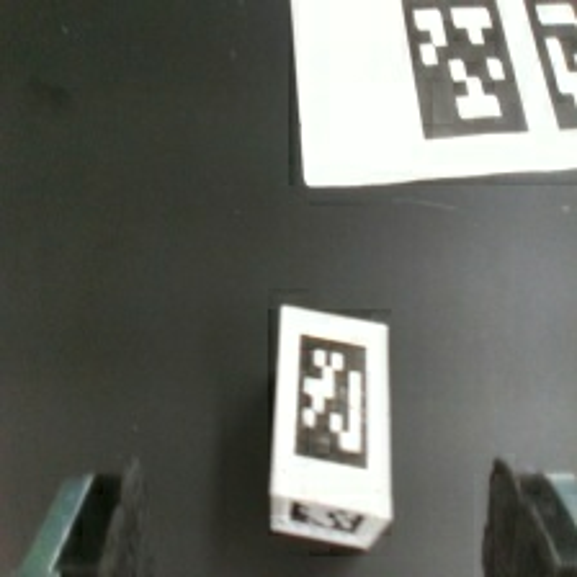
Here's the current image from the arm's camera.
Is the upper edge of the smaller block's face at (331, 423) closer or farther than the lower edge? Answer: farther
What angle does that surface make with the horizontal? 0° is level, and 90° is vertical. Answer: 1°
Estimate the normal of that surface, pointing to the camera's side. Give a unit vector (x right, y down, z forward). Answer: [0.04, -0.48, -0.88]
